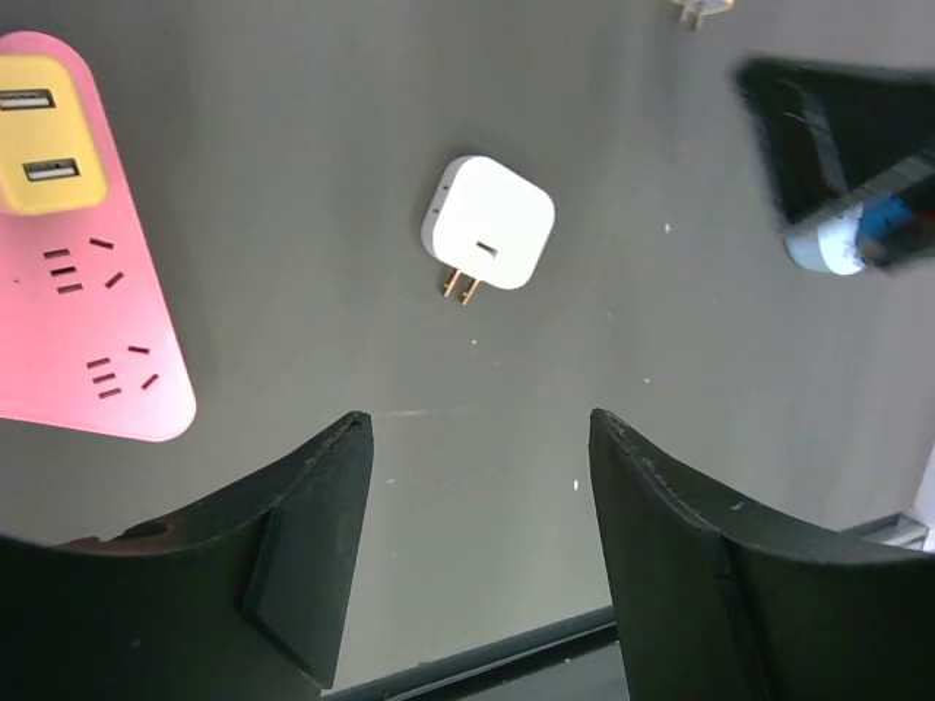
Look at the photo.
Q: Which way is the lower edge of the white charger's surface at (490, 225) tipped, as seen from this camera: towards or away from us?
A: Away.
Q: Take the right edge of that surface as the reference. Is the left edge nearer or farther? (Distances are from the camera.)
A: Nearer.
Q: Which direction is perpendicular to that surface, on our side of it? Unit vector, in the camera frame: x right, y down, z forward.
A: x=0.46, y=0.31, z=-0.83
